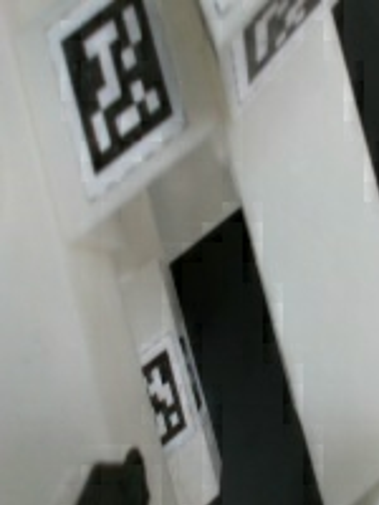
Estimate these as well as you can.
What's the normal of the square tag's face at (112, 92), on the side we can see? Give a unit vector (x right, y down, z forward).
(-0.21, 0.07, -0.98)
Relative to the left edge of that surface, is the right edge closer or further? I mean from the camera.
Closer
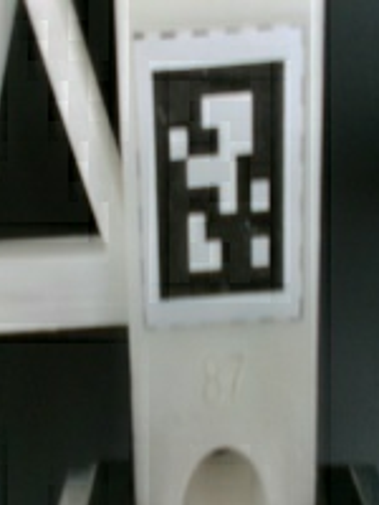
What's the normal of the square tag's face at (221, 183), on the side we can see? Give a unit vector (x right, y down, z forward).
(-0.01, 0.18, -0.98)
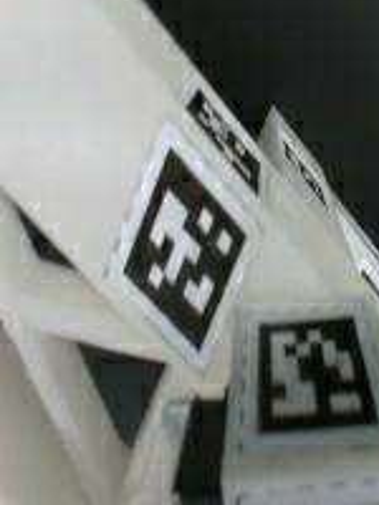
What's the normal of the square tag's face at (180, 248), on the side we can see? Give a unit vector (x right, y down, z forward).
(-0.15, 0.34, -0.93)
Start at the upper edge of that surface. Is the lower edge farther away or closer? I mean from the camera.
Farther away
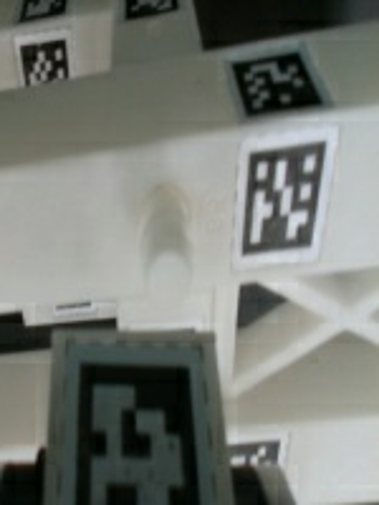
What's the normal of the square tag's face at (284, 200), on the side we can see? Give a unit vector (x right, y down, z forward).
(0.14, 0.56, -0.81)
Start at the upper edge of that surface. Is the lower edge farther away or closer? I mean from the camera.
Farther away
